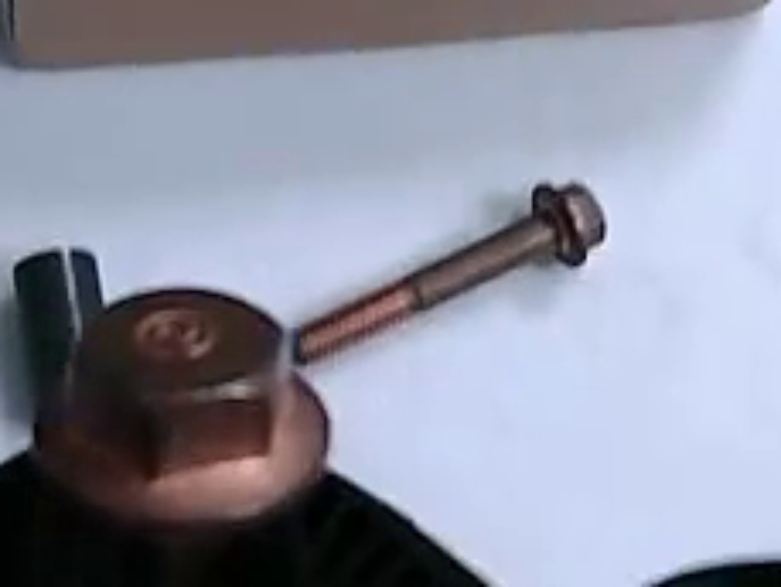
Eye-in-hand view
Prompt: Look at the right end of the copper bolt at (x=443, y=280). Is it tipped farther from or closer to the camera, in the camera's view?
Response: farther from the camera

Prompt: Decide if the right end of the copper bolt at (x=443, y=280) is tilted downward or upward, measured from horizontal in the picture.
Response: upward

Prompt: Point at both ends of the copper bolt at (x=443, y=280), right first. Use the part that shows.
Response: (x=600, y=206) and (x=291, y=351)

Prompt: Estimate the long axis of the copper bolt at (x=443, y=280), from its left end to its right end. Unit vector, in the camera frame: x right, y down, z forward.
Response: [0.86, -0.41, 0.29]

